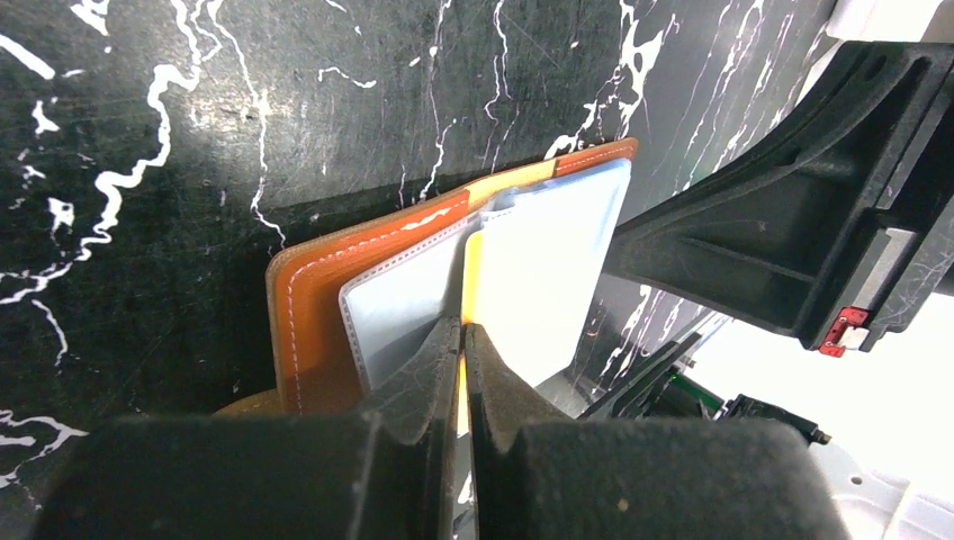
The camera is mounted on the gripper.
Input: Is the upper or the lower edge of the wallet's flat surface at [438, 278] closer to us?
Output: Upper
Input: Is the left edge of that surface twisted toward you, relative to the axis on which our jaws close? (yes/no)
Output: Yes
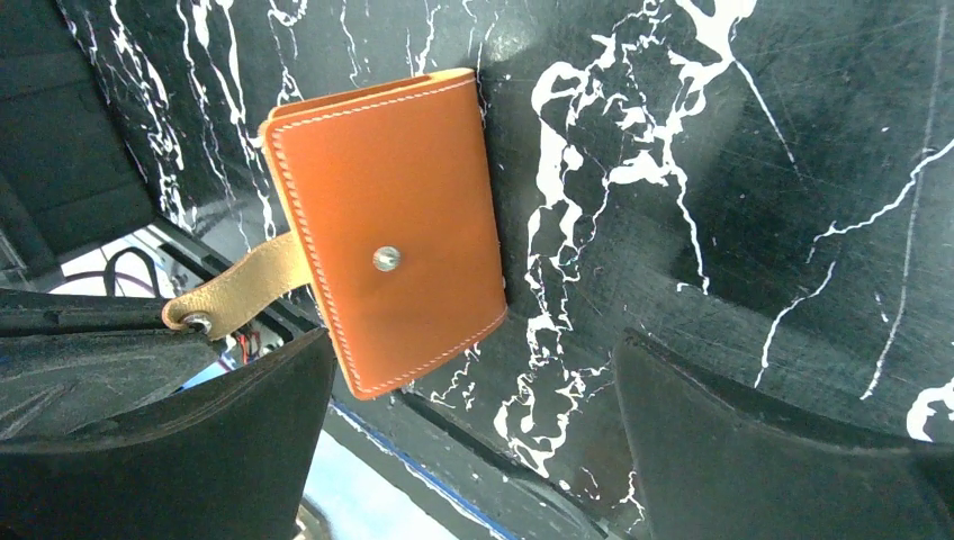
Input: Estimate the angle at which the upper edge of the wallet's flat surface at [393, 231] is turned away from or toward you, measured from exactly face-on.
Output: 18° toward
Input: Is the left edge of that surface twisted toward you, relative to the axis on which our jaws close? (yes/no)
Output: Yes
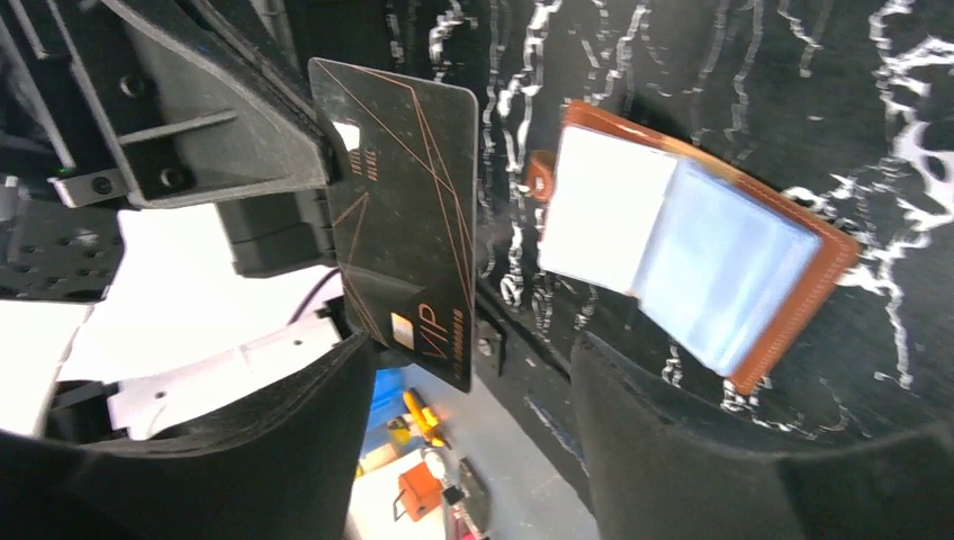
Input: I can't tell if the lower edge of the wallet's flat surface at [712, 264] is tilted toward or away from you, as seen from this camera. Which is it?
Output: Away
